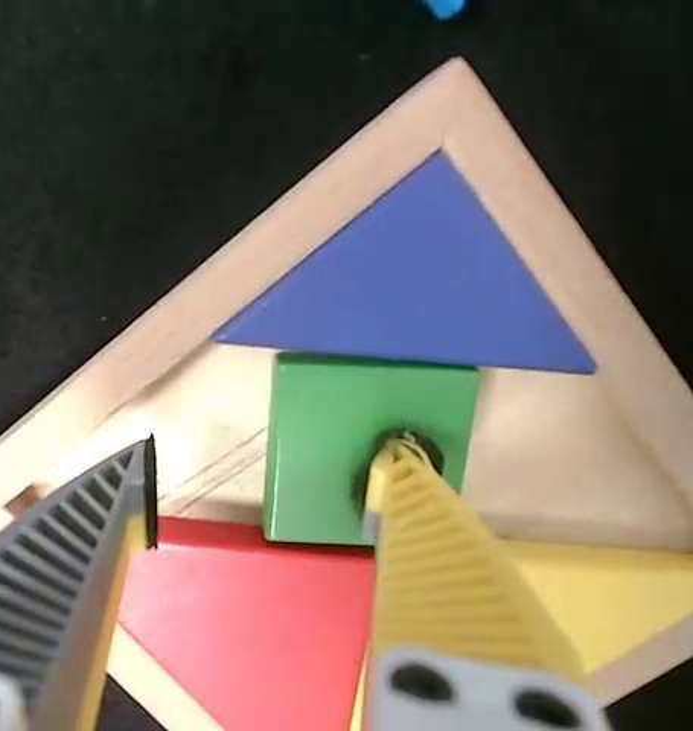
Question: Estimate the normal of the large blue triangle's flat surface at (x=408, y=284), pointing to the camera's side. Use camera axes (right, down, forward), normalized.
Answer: [0.17, 0.36, -0.92]

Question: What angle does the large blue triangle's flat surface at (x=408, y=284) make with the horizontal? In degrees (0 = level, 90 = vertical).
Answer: 1°

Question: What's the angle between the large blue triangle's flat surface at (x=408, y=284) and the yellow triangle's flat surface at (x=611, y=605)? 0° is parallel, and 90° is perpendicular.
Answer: 1°

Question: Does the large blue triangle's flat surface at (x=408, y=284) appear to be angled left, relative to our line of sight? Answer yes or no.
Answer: no

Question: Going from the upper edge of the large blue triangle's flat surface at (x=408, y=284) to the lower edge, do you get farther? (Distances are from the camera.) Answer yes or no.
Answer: yes

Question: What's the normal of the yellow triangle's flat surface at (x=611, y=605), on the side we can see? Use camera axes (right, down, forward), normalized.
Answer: [0.15, 0.35, -0.92]

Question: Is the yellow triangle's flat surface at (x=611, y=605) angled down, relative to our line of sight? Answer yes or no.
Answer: yes

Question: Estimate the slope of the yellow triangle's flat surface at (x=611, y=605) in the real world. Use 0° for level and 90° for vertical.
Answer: 1°

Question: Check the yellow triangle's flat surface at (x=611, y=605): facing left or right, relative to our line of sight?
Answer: right

